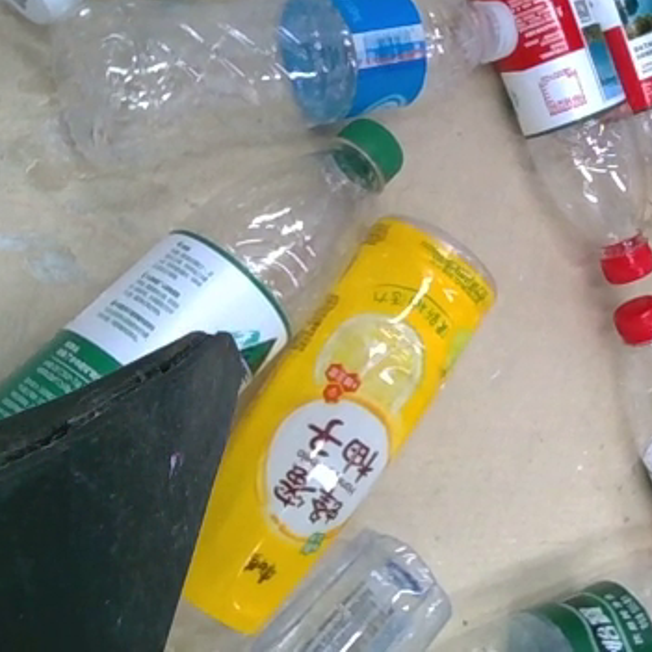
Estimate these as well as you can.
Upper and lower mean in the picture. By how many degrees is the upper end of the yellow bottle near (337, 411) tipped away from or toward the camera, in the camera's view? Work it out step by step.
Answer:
Ends: upper (452, 239); lower (203, 610)
Axis, lower to upper (right, down, forward): (0.56, -0.81, 0.17)
Result: 6° away
